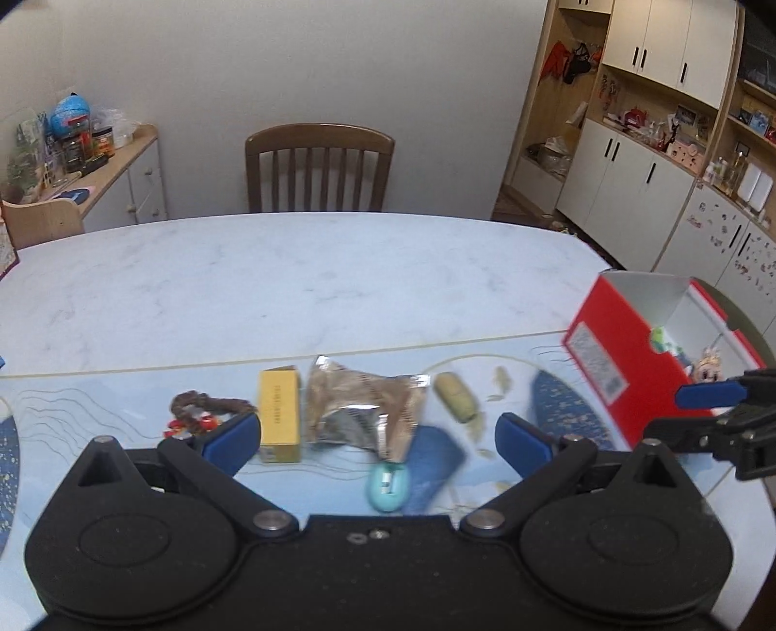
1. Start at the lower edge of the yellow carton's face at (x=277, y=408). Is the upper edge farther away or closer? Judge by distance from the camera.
Farther away.
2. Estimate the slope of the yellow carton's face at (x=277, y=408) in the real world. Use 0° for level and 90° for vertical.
1°.
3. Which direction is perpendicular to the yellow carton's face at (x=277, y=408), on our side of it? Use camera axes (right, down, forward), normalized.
(0.14, -0.74, -0.66)
